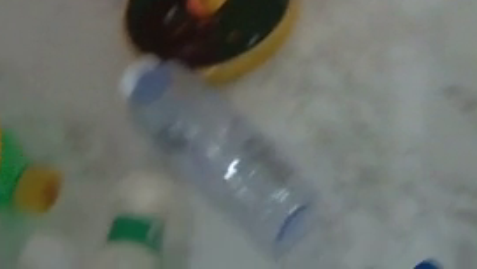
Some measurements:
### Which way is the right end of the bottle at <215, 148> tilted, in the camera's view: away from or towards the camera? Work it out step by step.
Ends: right <304, 233>; left <131, 66>
Axis, left to right (right, down, forward): [0.64, 0.56, -0.52]
Result: towards the camera

